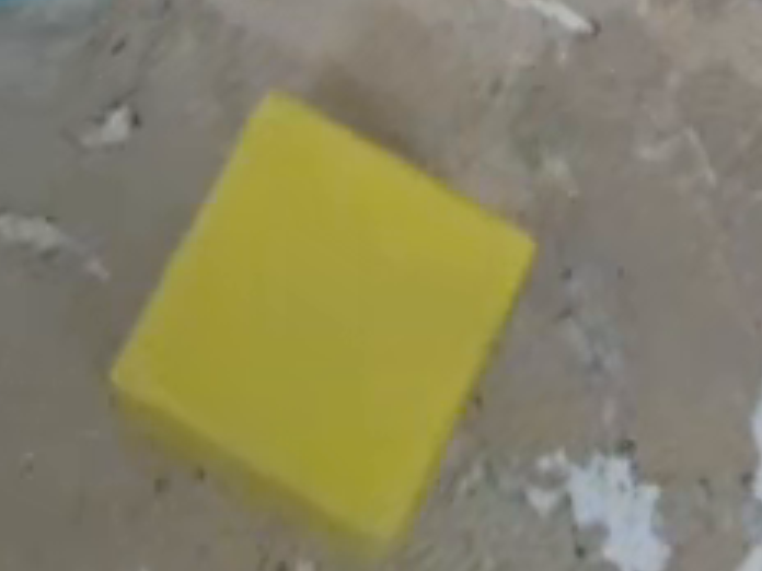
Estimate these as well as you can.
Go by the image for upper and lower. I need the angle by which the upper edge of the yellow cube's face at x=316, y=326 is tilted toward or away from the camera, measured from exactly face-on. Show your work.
Normal (right, down, forward): [0.03, -0.16, -0.99]
Result: 8° away from the camera
